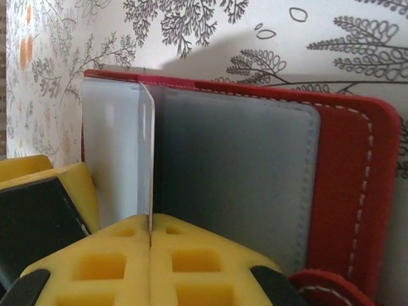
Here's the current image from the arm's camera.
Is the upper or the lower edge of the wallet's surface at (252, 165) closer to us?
the upper edge
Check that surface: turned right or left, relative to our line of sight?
left
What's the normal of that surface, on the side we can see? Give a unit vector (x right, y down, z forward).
x=-0.75, y=0.11, z=-0.65
